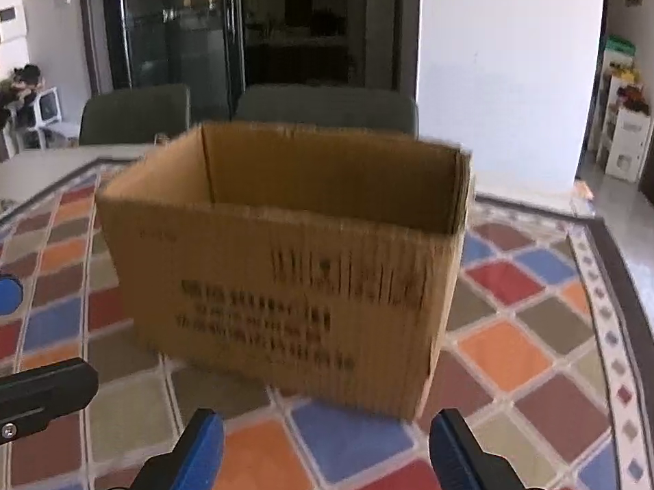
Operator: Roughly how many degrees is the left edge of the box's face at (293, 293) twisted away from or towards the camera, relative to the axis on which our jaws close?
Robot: away by 19 degrees
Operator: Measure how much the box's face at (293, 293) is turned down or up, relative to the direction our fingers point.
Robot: down by 27 degrees
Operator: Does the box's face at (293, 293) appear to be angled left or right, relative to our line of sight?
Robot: left
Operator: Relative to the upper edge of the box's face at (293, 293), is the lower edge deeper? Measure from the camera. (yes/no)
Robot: yes
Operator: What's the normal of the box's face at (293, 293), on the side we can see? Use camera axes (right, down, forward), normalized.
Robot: x=-0.32, y=0.53, z=-0.79
